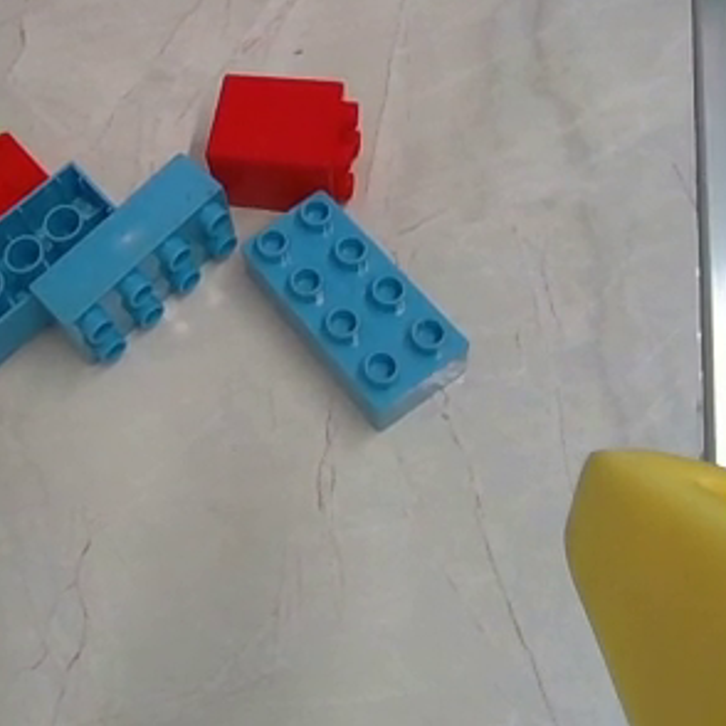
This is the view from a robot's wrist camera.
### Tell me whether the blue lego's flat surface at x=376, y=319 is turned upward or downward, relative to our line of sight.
Upward.

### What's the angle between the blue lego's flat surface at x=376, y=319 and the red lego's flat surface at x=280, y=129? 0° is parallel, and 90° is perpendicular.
1°.

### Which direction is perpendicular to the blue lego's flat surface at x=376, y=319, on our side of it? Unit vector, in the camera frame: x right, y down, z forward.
[-0.01, -0.35, -0.94]

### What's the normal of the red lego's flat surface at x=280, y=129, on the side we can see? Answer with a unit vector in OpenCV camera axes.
[0.00, -0.33, -0.94]

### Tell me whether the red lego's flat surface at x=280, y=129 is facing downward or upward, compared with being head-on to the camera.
Upward.

